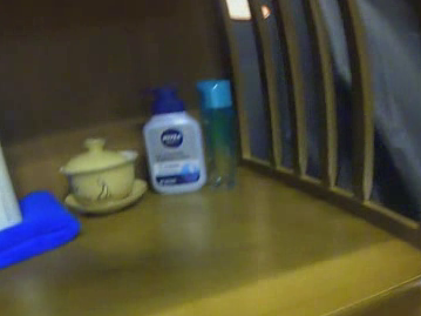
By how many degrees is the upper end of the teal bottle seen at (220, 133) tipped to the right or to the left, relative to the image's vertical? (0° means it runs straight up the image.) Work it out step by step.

Ends: upper (214, 79); lower (225, 188)
Result: 6° to the left

